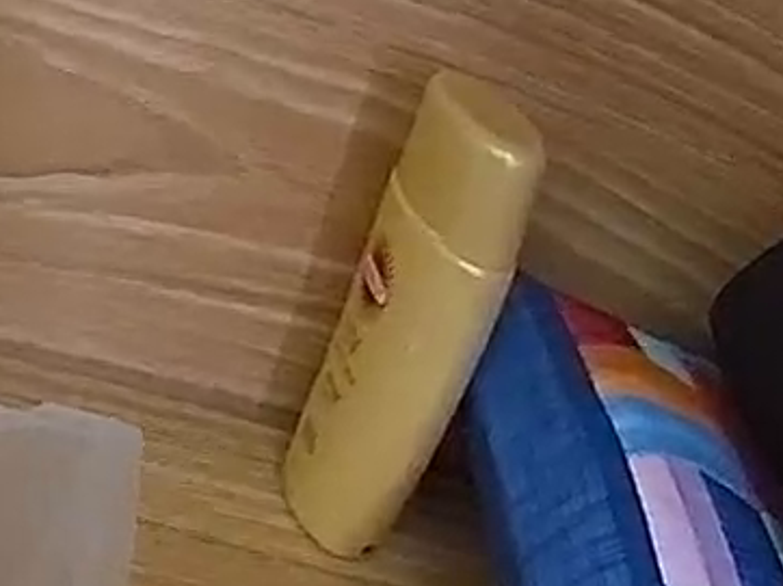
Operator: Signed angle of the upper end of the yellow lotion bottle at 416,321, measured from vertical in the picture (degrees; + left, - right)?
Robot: -21
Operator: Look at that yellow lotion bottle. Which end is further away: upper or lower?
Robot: Lower.
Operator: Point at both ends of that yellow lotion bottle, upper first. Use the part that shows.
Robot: 495,87 and 317,550
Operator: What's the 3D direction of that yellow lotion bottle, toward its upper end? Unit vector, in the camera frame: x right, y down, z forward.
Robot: [0.36, -0.84, -0.41]
